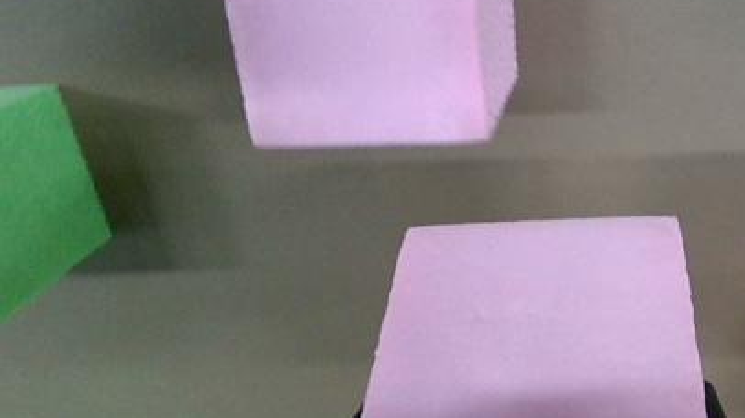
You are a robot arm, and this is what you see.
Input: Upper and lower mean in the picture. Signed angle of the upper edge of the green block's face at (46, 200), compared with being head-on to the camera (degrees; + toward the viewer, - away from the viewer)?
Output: -4
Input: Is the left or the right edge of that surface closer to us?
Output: the left edge
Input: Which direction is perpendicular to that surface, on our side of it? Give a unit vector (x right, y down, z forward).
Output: [0.95, -0.05, -0.29]
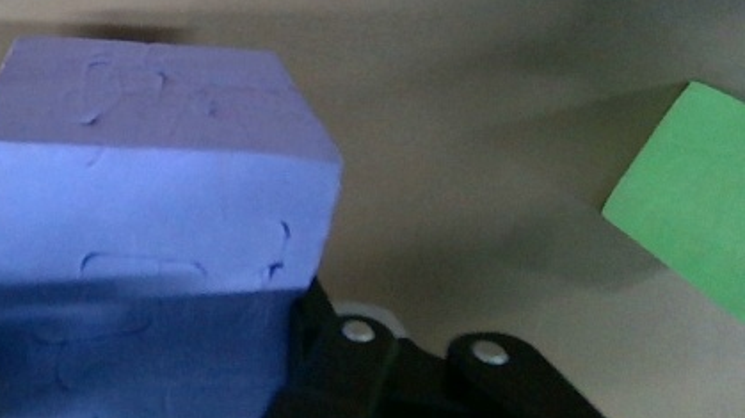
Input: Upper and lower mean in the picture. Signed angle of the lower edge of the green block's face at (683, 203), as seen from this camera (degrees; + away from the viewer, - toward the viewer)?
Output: -14
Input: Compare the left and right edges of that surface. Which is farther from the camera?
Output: the left edge
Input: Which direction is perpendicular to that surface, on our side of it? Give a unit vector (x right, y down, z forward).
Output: [-0.70, -0.22, -0.68]
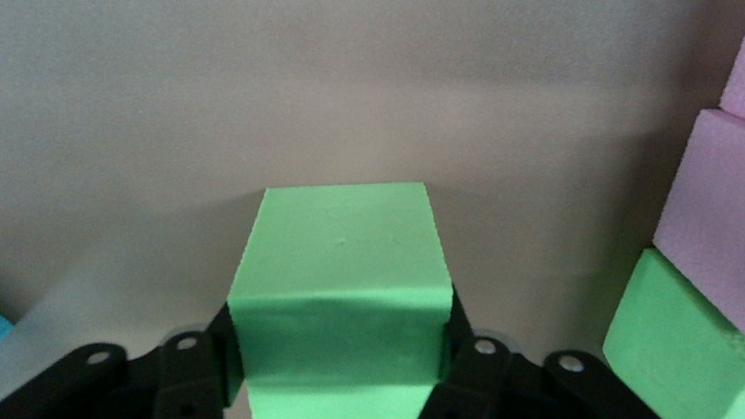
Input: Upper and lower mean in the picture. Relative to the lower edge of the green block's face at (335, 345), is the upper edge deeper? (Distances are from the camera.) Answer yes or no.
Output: no
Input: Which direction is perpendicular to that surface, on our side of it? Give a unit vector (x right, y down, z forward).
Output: [0.05, 0.51, -0.86]
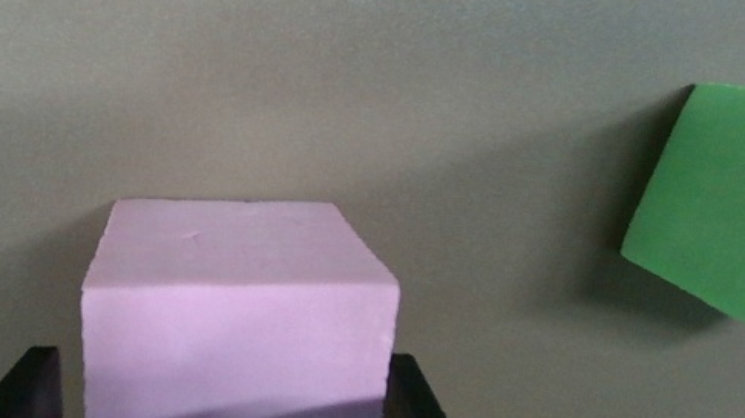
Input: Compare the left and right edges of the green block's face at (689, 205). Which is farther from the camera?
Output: the left edge
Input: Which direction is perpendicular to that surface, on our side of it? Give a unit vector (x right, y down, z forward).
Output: [-0.86, -0.24, -0.44]
